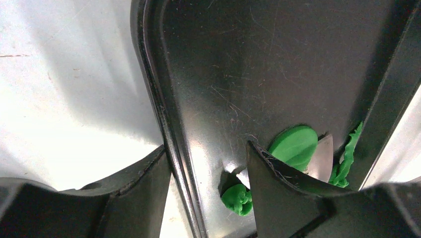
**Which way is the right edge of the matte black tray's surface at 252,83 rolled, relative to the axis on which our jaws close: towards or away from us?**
Away.

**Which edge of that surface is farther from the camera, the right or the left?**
The right edge.

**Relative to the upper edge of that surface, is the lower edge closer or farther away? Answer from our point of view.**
Farther away.

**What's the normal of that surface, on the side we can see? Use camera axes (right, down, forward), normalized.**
(0.41, 0.51, -0.75)

